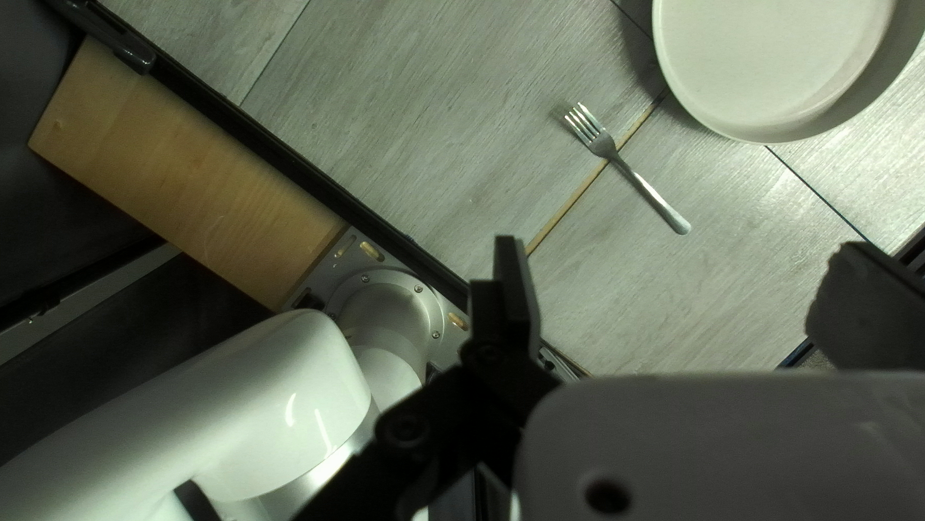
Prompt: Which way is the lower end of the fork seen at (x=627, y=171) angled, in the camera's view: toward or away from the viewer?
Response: Away.

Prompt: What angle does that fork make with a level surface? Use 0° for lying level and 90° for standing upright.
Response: 1°.

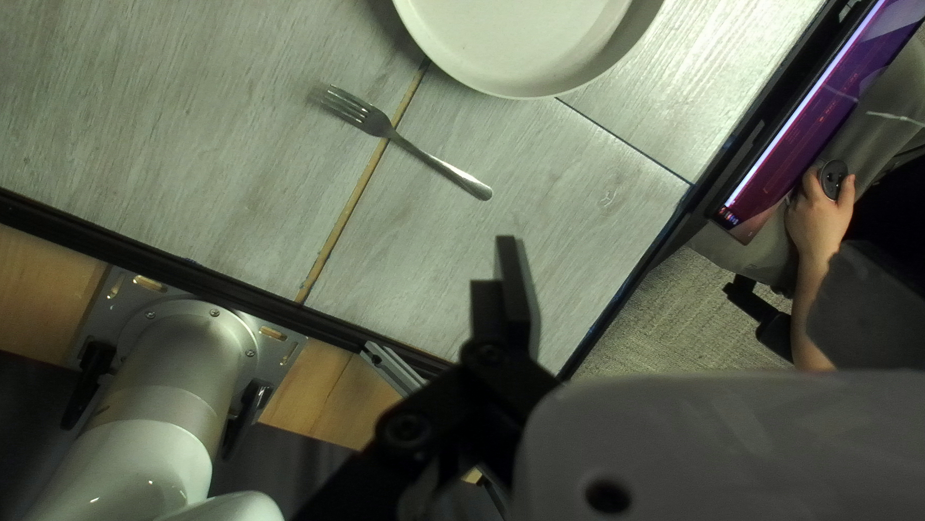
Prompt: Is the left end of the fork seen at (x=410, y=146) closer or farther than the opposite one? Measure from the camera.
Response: Closer.

